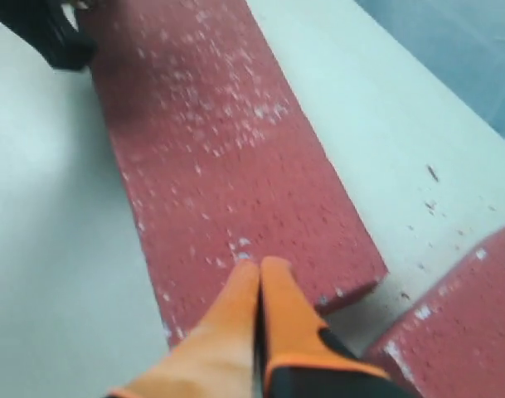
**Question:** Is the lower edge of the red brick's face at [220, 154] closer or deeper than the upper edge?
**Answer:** closer

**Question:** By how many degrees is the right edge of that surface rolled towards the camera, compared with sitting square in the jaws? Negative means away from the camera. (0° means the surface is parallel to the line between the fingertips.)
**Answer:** -2

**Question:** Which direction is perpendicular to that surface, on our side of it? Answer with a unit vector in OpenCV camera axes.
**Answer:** (0.03, -0.43, -0.90)

